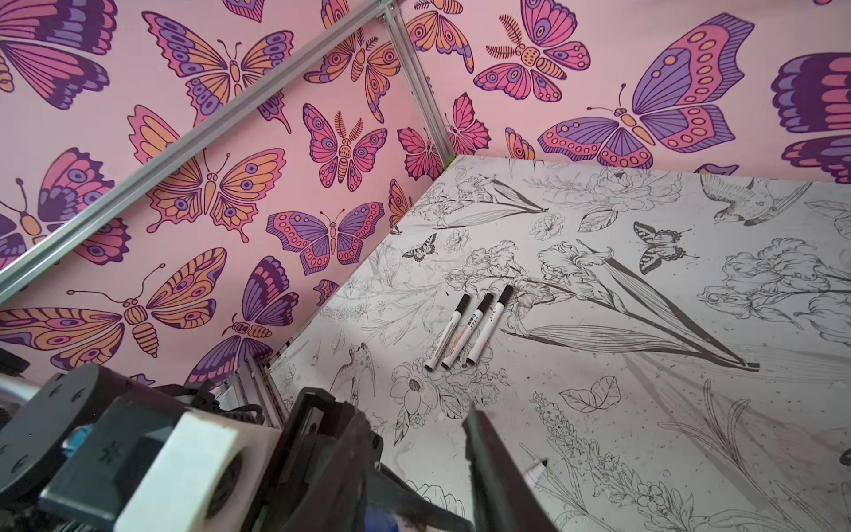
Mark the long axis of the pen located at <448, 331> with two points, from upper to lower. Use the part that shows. <467, 294> and <428, 370>
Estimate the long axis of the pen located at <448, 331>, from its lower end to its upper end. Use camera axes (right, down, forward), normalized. x=0.51, y=-0.76, z=0.42
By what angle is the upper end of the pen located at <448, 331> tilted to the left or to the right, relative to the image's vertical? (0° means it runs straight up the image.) 28 deg right
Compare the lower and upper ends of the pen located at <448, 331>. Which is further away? Upper
